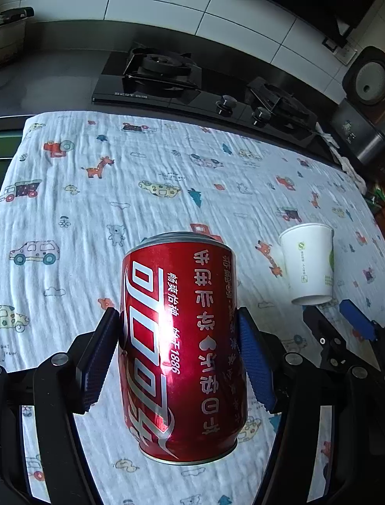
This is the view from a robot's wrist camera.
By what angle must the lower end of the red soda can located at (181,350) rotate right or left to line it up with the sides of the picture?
turn it left by 2 degrees

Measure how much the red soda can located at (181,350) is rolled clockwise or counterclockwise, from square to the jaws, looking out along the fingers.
counterclockwise by 2 degrees

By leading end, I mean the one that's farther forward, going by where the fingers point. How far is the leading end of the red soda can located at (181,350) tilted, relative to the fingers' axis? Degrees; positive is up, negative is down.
54

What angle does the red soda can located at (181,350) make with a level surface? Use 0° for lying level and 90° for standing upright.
9 degrees

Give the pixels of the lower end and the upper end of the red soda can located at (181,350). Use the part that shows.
(185,465) and (177,232)

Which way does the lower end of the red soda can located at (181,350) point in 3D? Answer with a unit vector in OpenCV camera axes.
[0.05, 0.94, -0.35]

